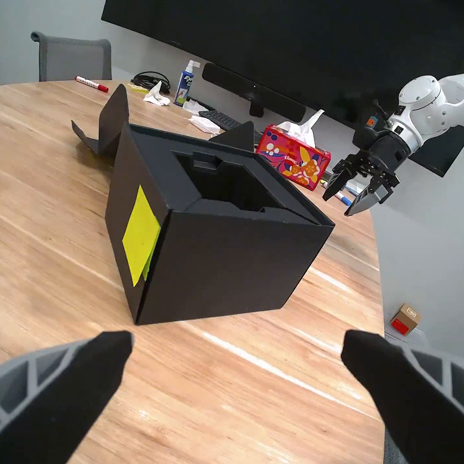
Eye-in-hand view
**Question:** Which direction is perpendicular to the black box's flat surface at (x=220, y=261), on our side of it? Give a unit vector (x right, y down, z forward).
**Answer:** x=0.41, y=0.59, z=-0.69

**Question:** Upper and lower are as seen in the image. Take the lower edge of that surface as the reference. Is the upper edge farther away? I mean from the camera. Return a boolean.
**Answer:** False

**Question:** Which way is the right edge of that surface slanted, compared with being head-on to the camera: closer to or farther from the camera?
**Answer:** Farther from the camera.

